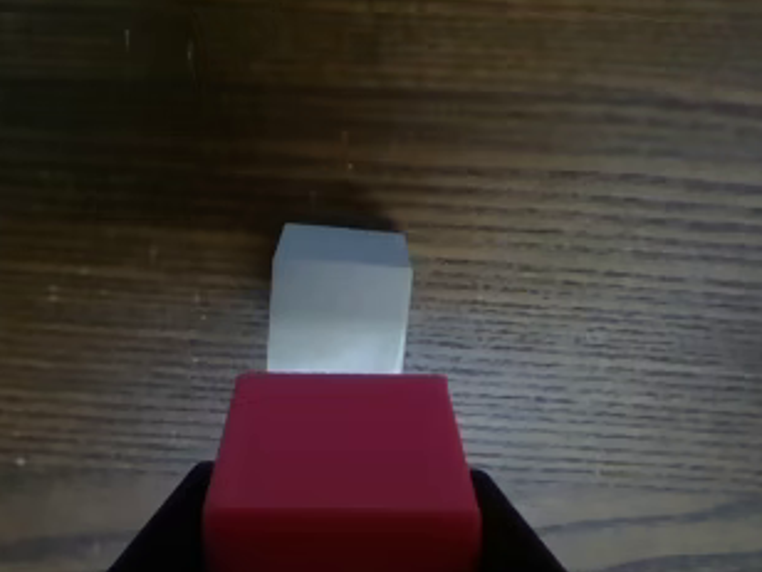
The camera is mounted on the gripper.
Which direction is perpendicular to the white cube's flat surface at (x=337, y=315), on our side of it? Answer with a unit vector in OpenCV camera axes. x=0.05, y=0.16, z=-0.99
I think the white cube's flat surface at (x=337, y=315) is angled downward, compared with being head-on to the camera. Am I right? yep
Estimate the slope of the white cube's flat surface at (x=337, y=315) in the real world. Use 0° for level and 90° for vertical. 8°
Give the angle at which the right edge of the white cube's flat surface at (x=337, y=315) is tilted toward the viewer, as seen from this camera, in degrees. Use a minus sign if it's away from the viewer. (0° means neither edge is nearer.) 0
